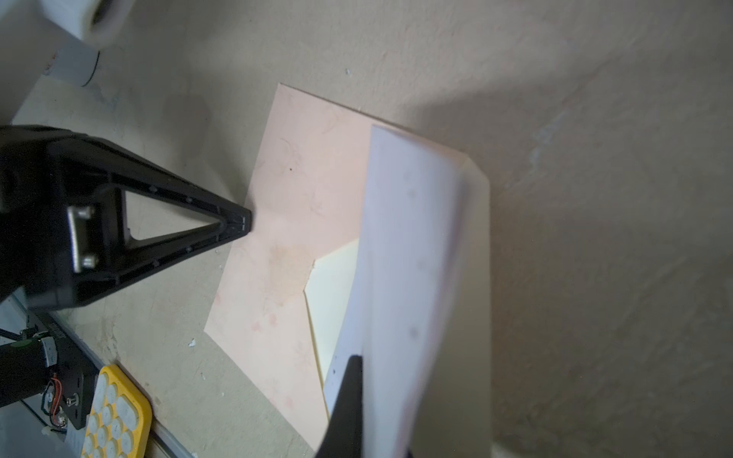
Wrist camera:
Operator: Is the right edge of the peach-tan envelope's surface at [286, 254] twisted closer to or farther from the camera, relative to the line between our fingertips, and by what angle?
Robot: closer to the camera by 28 degrees
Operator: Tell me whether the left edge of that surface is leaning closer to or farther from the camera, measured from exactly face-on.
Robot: farther from the camera
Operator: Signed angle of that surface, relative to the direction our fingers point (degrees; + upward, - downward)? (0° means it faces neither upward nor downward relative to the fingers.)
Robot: 25
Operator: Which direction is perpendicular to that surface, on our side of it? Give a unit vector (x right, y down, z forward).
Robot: [-0.44, 0.04, -0.89]
